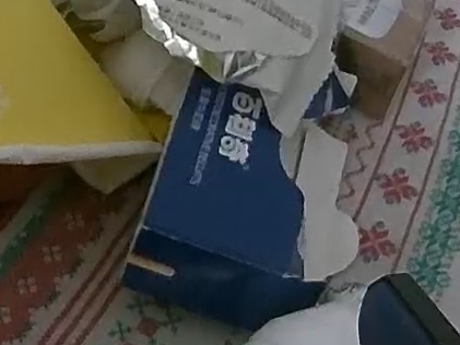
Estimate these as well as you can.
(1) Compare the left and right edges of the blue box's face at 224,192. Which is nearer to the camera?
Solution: left
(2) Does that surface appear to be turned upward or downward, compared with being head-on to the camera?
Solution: up
